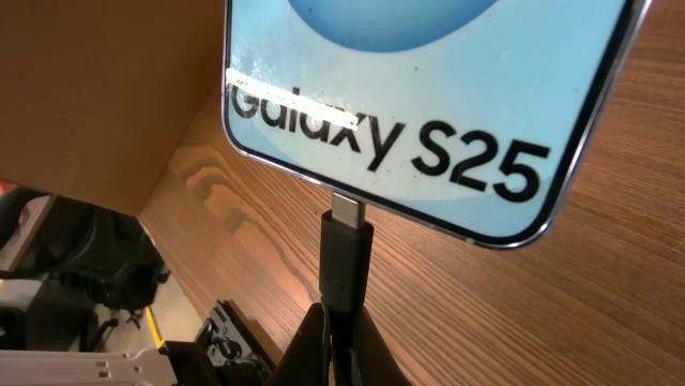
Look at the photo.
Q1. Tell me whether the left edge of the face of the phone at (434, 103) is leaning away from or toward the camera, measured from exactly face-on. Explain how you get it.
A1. Normal (right, down, forward): [-0.51, 0.20, -0.84]
Result: away

